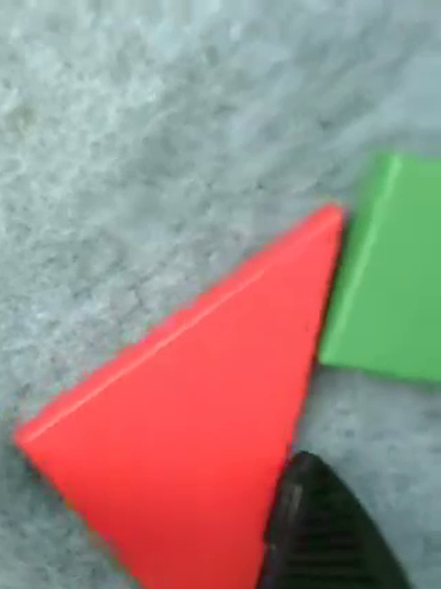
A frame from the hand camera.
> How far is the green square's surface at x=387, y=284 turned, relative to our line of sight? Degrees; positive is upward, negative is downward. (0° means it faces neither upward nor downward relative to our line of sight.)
-15
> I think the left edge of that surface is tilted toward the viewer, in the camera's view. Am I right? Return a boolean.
True
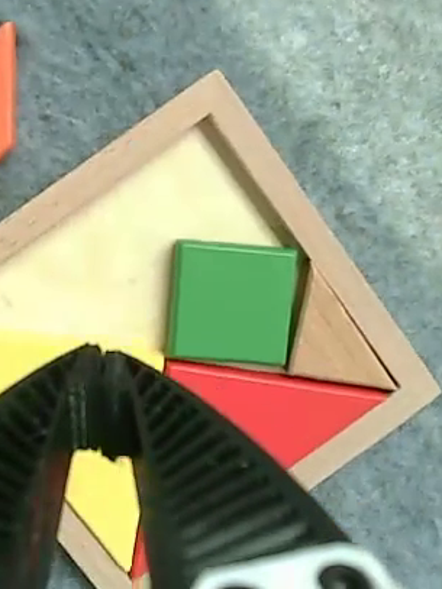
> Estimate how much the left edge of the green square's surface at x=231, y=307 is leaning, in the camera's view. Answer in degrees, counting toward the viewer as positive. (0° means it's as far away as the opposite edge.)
13
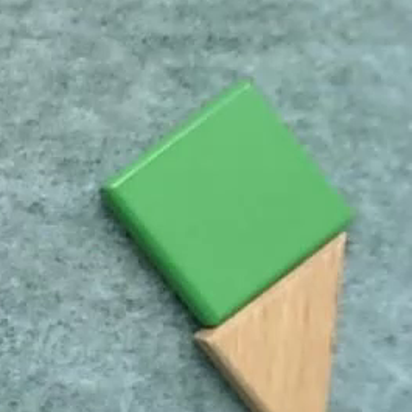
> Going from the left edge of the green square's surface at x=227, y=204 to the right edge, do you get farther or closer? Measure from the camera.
Farther
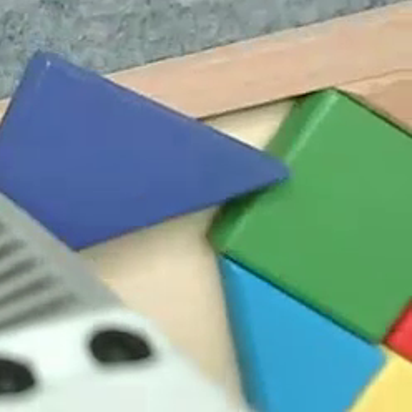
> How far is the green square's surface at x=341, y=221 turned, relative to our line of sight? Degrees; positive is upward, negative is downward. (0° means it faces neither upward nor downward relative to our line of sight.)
-21
